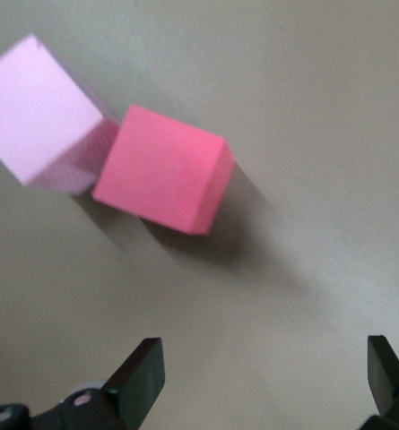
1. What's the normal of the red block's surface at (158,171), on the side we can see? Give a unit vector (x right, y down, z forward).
(-0.18, -0.03, -0.98)
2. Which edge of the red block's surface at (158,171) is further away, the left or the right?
Left.
